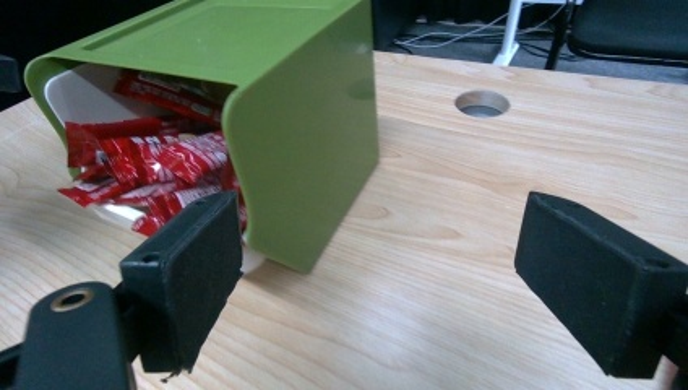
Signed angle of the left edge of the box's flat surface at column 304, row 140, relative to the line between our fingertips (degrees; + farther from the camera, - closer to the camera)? -64
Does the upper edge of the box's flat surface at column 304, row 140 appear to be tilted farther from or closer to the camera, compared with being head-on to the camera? Closer.
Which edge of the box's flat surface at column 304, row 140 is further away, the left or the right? Right.
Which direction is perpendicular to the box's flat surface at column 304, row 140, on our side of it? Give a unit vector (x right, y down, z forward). [0.90, 0.22, -0.38]
